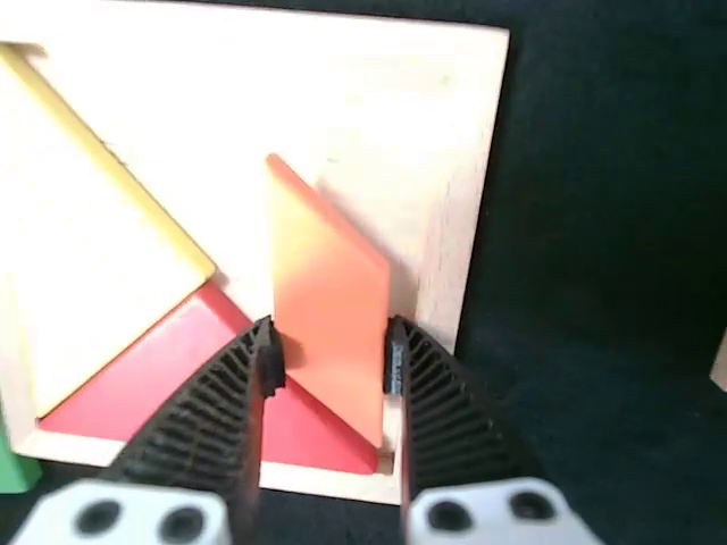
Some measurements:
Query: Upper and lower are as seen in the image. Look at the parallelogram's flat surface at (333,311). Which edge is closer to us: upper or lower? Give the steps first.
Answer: Normal (right, down, forward): (-0.10, 0.42, -0.90)
Result: The upper edge
